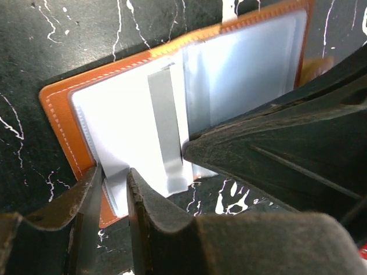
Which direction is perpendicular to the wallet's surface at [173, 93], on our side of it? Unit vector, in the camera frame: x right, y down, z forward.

(0.52, 0.34, -0.78)

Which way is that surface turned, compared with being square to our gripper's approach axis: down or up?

Up.

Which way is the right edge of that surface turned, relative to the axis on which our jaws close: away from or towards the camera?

Away.

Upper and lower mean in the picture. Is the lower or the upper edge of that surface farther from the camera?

Lower.

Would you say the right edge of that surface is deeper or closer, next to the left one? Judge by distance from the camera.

Deeper.

